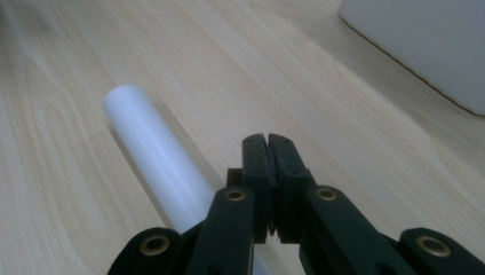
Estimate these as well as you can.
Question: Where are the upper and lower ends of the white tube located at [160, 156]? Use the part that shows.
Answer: [116, 88] and [201, 220]

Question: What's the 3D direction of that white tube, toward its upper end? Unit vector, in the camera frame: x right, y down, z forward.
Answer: x=-0.60, y=-0.72, z=0.35

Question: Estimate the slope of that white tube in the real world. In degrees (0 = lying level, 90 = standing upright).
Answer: 0 degrees

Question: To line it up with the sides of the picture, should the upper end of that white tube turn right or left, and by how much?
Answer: turn it 33 degrees right

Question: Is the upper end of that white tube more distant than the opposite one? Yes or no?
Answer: yes

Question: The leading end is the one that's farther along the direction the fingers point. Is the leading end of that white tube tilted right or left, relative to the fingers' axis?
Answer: left

